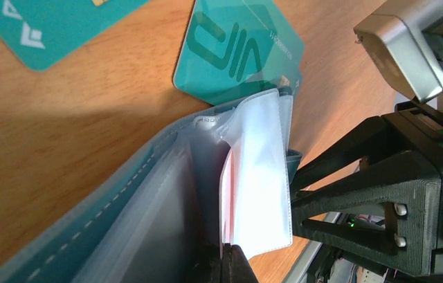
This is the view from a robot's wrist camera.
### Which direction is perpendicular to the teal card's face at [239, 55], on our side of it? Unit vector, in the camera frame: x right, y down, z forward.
(0.76, 0.23, -0.60)

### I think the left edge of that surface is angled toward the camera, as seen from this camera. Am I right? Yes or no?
Yes.

